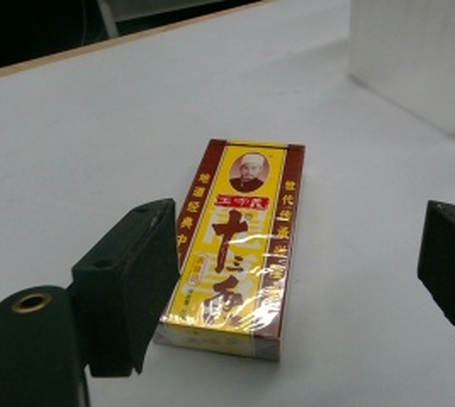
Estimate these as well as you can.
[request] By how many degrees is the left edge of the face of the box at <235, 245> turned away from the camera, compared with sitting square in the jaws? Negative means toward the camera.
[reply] 3
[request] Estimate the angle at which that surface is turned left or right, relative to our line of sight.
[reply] 7° left
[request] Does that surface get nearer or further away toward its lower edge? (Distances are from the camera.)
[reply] nearer
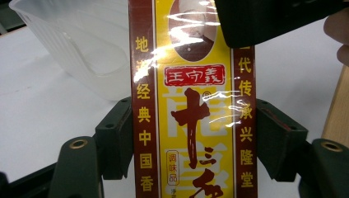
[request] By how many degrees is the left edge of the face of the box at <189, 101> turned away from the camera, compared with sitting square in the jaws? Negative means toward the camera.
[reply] 1
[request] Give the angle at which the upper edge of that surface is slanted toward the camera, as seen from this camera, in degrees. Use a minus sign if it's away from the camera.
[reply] 2
